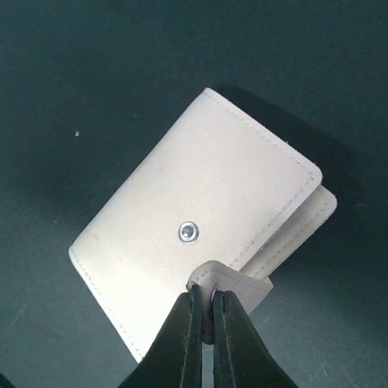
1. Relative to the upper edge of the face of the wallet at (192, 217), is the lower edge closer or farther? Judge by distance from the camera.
closer
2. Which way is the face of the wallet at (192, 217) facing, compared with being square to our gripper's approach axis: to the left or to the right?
left
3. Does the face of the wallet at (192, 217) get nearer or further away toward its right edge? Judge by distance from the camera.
nearer
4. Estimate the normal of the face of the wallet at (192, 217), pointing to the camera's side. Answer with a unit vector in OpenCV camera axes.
x=-0.41, y=-0.20, z=-0.89
